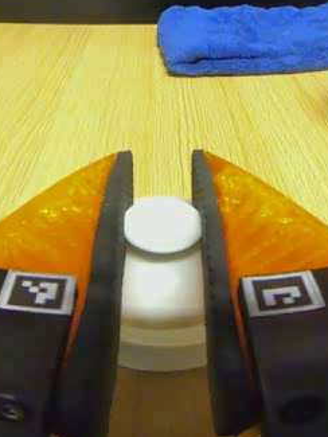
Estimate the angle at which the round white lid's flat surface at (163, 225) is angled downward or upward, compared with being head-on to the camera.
up by 35 degrees

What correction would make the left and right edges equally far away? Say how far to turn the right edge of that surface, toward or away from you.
turn it toward me by 1 degree

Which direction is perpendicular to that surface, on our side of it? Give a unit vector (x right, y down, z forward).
(0.01, -0.59, -0.81)

